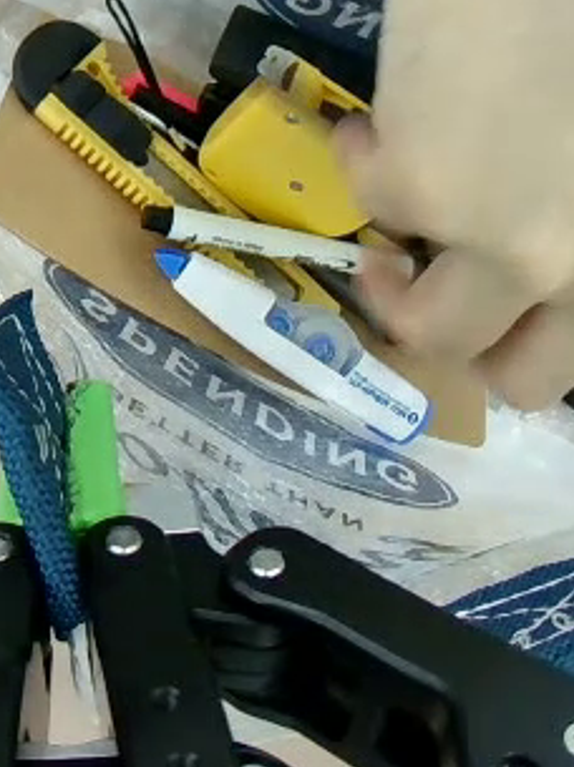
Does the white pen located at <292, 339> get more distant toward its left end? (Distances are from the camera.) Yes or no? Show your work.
Ends: left <157, 251>; right <427, 428>
Axis, right to left (right, down, forward): [-0.80, -0.51, -0.32]
Result: No

